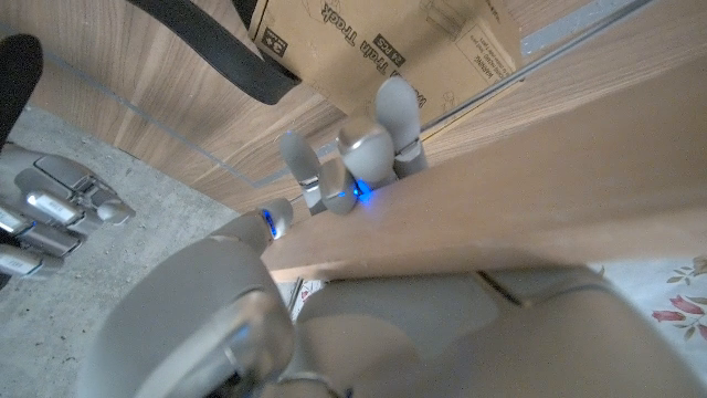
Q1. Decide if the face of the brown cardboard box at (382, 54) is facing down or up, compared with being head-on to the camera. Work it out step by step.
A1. Normal (right, down, forward): (-0.19, 0.85, -0.49)
Result: Down

